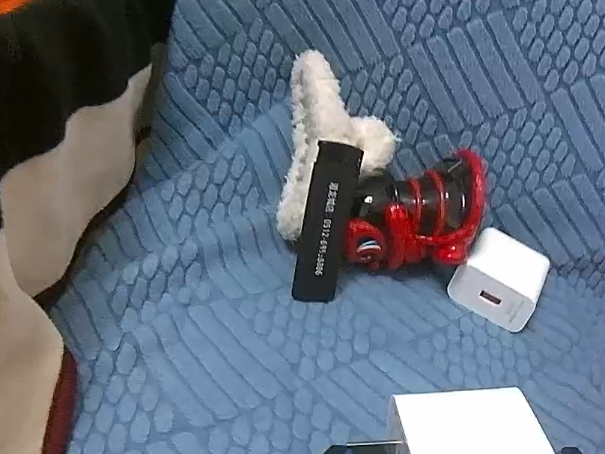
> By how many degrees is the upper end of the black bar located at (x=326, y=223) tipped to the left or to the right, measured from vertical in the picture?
11 degrees right
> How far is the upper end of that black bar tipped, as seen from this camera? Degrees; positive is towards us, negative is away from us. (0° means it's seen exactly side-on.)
11
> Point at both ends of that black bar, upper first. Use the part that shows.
(x=342, y=143) and (x=311, y=303)
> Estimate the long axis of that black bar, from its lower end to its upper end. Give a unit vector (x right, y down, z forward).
[0.16, -0.96, -0.21]
